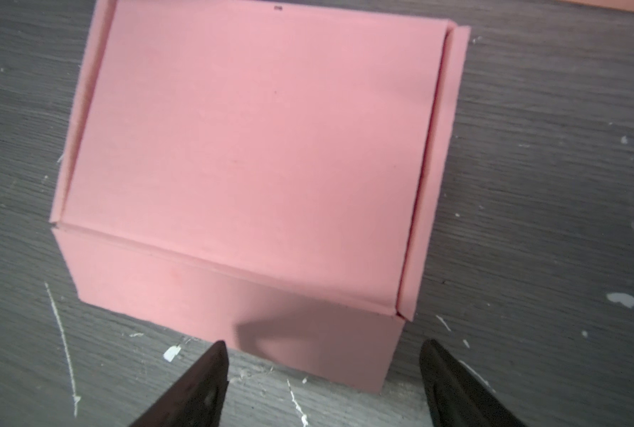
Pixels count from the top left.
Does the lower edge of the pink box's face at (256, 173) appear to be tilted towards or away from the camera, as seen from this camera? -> towards the camera
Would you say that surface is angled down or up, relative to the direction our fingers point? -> up
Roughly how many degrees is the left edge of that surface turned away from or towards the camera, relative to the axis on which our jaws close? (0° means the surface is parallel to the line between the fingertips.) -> away from the camera by 7°
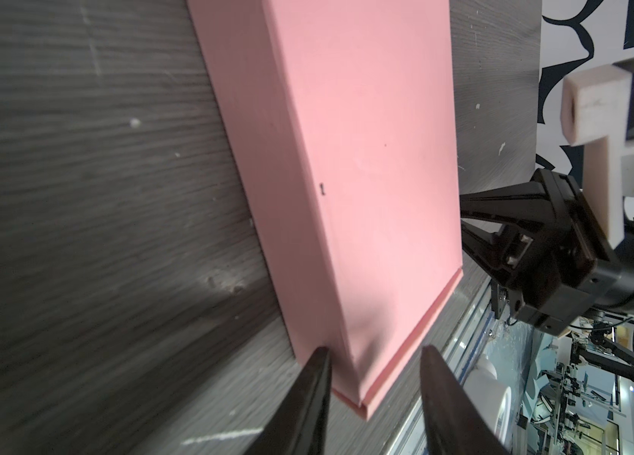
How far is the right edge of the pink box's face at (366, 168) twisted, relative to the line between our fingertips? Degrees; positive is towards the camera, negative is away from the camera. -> -47
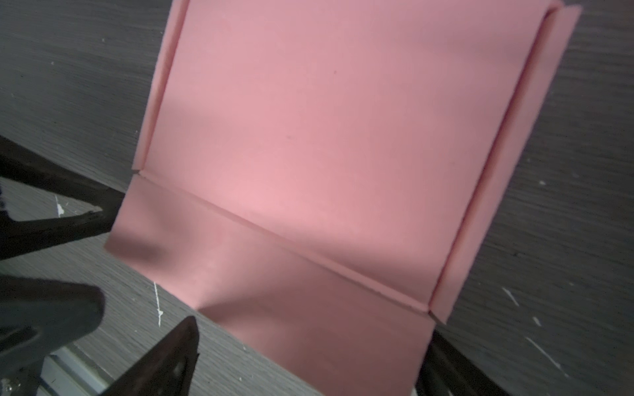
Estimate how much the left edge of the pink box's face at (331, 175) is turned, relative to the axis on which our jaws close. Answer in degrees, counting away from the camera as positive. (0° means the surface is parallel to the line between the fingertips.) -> 16
